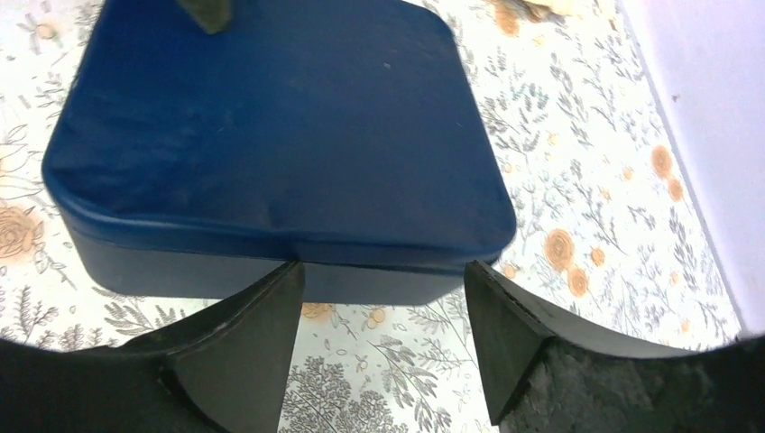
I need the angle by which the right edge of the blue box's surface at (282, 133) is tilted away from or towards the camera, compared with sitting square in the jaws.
21° away from the camera
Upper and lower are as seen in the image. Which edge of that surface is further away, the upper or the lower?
The upper edge
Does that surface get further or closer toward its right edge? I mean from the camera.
Further
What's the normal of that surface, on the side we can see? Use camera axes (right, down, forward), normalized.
x=0.34, y=-0.51, z=-0.79
